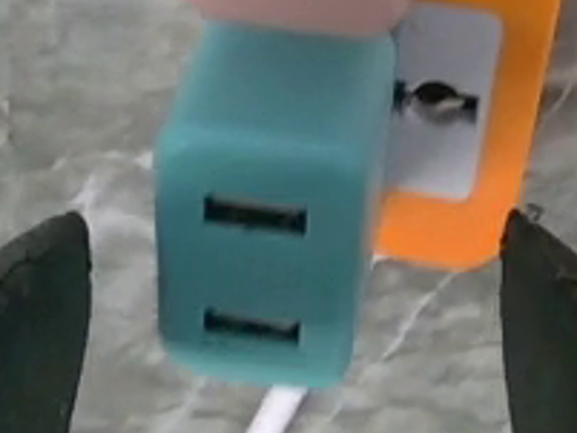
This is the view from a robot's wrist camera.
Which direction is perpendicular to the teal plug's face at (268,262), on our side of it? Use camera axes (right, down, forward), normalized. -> x=-0.19, y=0.57, z=-0.80
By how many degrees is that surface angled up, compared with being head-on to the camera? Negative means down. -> -38
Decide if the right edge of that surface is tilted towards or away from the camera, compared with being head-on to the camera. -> Towards.
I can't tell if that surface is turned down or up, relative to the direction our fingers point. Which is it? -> Up.
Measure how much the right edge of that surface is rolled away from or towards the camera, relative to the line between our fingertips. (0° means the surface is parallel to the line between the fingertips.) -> 9 degrees towards.
